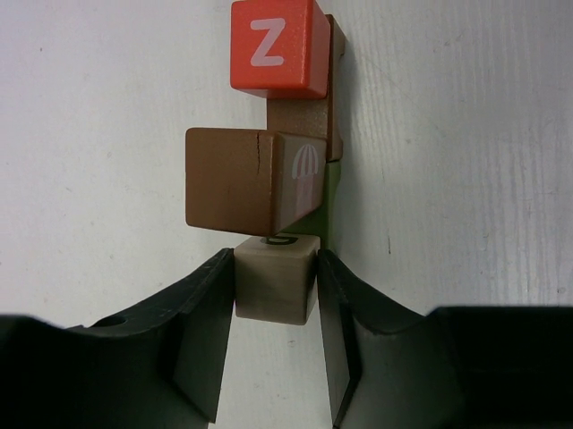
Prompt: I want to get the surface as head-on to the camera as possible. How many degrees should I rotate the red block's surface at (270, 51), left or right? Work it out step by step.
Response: Normal (right, down, forward): (-0.26, 0.20, -0.95)
Result: Turn it 18° right

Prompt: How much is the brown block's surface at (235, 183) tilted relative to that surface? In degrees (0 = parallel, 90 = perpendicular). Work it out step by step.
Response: Normal (right, down, forward): (-0.29, 0.16, -0.94)
Other normal: (-0.26, 0.20, -0.95)
Result: 3°

